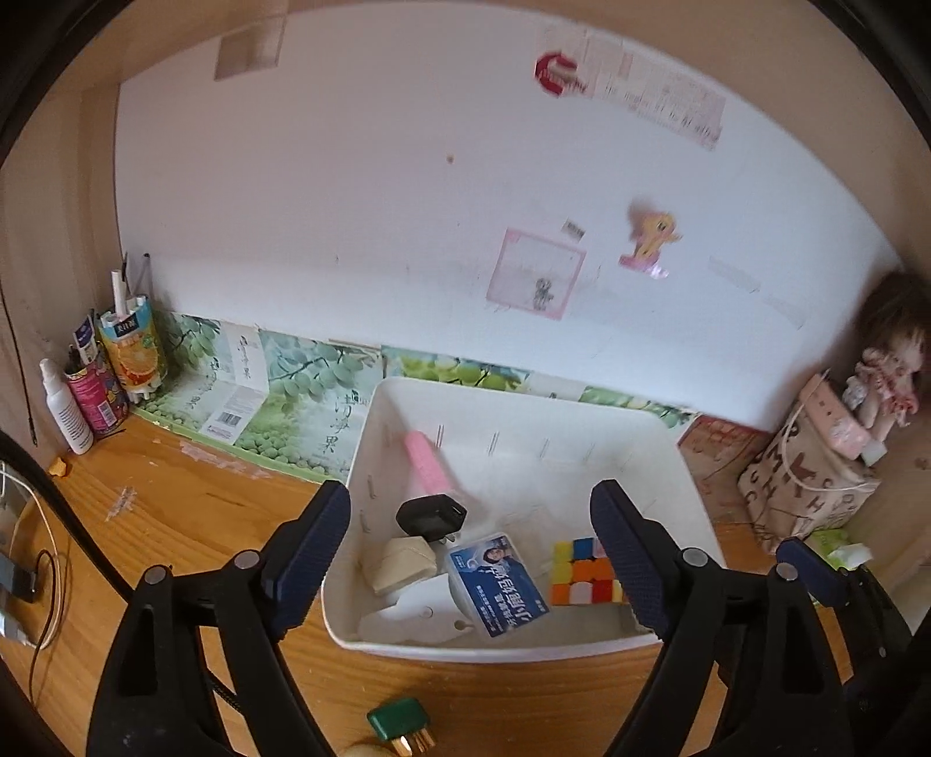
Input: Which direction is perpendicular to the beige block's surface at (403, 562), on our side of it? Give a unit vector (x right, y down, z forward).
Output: [0.10, -0.78, -0.61]
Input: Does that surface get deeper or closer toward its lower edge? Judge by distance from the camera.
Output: closer
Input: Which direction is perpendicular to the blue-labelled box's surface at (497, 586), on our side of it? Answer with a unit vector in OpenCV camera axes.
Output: [0.16, -0.79, -0.59]
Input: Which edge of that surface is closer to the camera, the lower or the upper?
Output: lower
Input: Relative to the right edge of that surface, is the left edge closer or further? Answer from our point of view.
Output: closer
